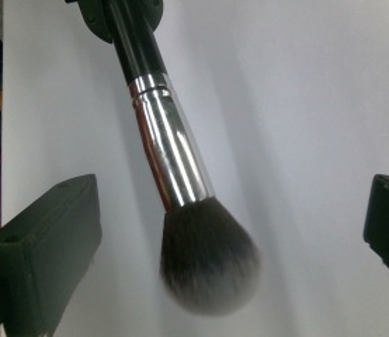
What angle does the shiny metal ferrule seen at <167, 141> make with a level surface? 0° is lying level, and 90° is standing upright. 4°
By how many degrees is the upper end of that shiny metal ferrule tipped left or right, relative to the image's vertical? left by 18°
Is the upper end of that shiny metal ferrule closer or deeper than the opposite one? deeper
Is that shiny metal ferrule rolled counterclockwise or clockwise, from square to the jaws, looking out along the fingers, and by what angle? counterclockwise by 21°
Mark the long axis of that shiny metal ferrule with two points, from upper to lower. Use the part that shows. <146, 74> and <188, 204>
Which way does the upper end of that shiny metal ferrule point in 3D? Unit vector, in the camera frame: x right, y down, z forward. (-0.31, -0.94, 0.15)
